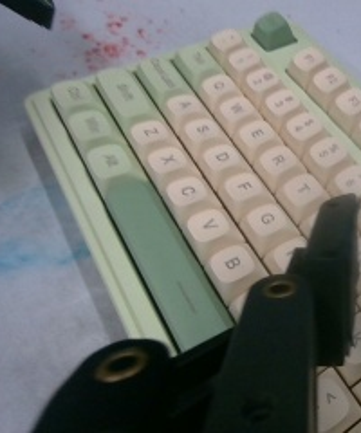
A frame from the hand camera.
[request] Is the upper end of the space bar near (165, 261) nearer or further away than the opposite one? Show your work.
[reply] Ends: upper (122, 176); lower (205, 341)
Axis, lower to upper (right, down, forward): (-0.35, -0.70, 0.63)
Result: Further away
